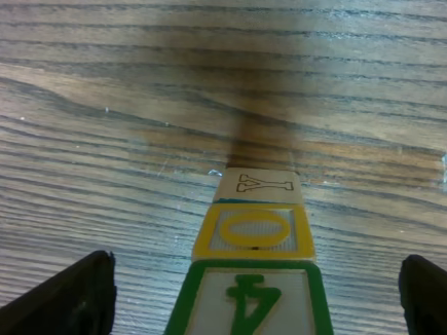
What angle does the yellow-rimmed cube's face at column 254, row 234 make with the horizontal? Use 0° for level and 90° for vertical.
88°.
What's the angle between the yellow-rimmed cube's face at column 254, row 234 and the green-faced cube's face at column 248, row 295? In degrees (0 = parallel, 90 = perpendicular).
1°.
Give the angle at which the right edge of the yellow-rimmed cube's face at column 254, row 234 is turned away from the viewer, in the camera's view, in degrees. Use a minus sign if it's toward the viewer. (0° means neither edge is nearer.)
5
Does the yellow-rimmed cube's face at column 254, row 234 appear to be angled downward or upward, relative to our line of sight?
Up.
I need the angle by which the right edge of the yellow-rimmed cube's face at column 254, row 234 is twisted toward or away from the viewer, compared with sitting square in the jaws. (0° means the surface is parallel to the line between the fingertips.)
3° away.
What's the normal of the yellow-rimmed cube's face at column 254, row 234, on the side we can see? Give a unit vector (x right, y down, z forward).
x=0.02, y=-0.93, z=-0.36
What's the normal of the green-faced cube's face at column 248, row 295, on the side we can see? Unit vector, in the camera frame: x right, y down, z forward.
x=0.03, y=-0.93, z=-0.37
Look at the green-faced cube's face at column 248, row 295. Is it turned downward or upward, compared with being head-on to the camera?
Up.
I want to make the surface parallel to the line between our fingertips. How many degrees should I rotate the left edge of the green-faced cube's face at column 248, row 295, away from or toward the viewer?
Turn it 4° away from the viewer.
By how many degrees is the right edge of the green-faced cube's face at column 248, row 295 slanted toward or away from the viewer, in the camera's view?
4° away.
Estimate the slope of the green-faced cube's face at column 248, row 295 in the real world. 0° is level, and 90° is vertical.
87°.
